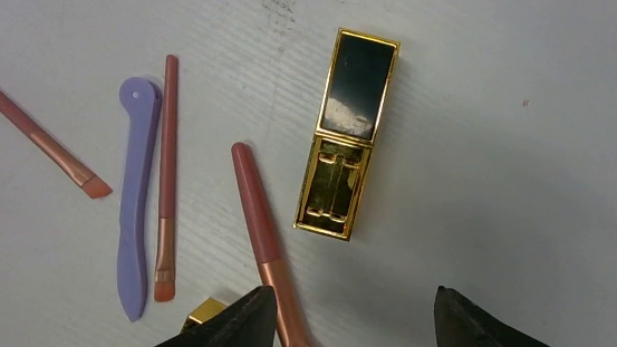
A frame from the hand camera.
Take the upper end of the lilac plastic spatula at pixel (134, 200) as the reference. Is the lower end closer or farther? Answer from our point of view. Farther
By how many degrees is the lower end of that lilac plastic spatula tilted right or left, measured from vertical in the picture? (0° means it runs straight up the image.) Left by 4°
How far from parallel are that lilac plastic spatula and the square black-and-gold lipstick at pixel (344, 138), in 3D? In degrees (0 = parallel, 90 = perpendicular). 5°
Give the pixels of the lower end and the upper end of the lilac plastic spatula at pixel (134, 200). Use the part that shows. (126, 320) and (144, 78)
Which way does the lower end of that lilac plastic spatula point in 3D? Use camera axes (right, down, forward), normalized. (-0.16, 0.98, 0.10)
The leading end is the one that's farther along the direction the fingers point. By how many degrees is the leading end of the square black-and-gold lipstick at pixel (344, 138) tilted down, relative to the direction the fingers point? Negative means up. -54
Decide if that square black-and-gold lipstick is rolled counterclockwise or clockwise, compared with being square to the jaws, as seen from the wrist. Clockwise
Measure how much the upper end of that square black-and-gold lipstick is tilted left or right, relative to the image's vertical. Right by 15°
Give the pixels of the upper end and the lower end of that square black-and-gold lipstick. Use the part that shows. (372, 34) and (319, 233)
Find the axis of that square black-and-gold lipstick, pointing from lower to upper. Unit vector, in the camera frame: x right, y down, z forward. (0.25, -0.96, -0.12)
